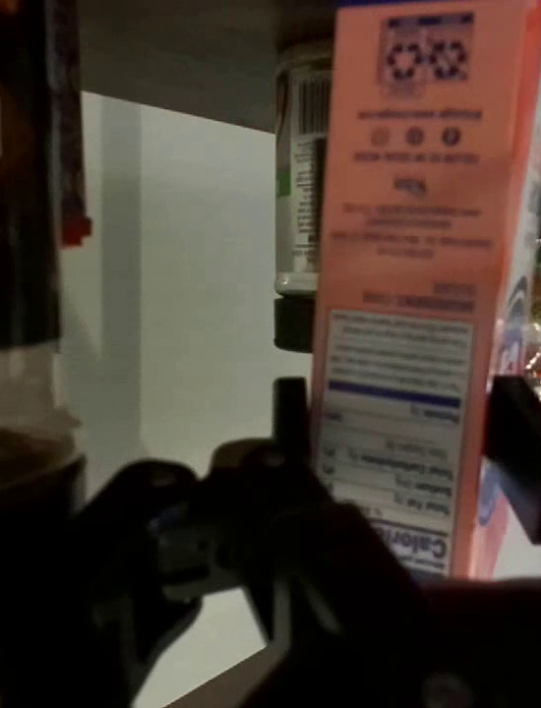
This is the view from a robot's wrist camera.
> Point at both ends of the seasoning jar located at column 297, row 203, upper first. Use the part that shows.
column 304, row 40 and column 292, row 351
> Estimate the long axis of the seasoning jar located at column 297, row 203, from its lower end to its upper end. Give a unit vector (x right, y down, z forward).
(0.04, -0.99, -0.14)
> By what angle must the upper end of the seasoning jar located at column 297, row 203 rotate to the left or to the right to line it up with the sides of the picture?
Turn it 2° left
